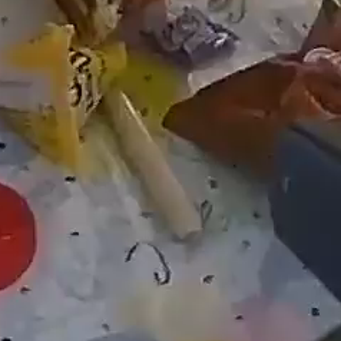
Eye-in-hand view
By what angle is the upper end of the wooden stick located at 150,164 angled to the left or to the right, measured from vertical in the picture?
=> 29° left
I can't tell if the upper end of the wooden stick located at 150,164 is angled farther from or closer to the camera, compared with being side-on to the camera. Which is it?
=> farther
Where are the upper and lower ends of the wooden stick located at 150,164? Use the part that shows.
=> 109,90 and 192,238
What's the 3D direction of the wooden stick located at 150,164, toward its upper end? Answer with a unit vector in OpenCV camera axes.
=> [-0.45, -0.79, 0.42]
